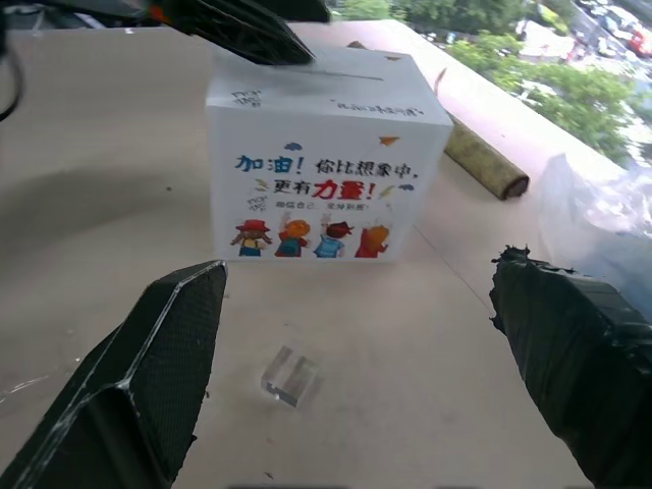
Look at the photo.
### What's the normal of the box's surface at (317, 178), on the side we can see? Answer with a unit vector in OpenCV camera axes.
x=0.09, y=0.65, z=-0.75

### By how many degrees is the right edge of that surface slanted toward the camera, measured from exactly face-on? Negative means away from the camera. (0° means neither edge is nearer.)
-5

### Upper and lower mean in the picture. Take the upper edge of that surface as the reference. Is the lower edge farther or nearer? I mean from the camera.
farther

